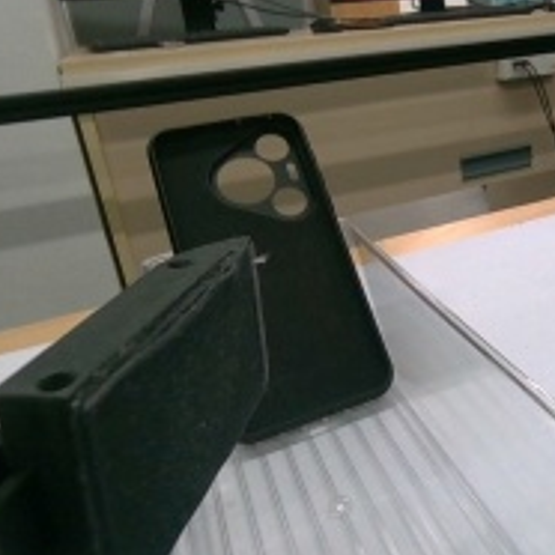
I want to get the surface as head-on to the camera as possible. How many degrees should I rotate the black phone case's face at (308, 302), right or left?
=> Turn it 2° left
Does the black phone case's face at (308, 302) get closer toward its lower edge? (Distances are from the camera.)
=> Yes
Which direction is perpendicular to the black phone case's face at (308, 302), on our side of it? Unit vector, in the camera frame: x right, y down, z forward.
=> [-0.01, -0.41, -0.91]
